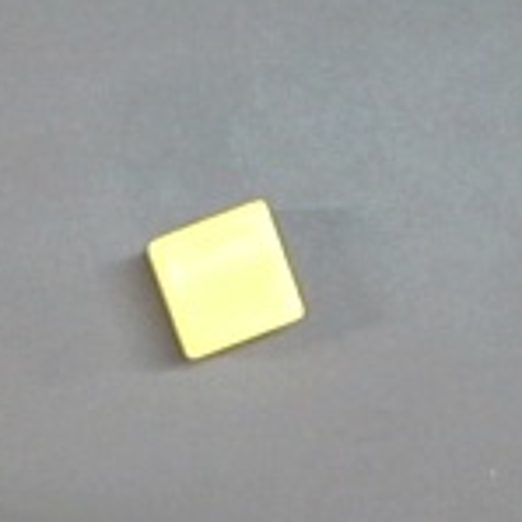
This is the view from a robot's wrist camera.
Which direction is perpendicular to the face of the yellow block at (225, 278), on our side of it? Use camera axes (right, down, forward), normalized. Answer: [0.10, -0.04, -0.99]
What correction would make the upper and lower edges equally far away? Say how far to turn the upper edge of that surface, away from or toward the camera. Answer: turn it toward the camera by 1 degree
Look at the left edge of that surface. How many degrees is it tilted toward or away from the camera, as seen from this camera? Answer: toward by 4 degrees
